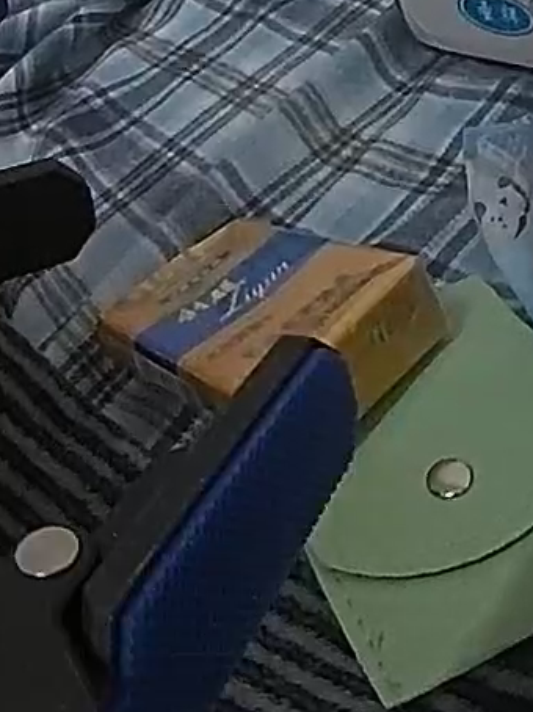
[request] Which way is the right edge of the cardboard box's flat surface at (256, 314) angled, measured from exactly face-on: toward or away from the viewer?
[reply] toward
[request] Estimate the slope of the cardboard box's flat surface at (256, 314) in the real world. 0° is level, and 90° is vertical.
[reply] 14°
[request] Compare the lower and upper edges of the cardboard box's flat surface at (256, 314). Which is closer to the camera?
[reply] lower
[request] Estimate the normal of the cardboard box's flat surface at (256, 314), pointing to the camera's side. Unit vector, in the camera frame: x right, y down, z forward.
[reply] [-0.44, -0.77, -0.46]
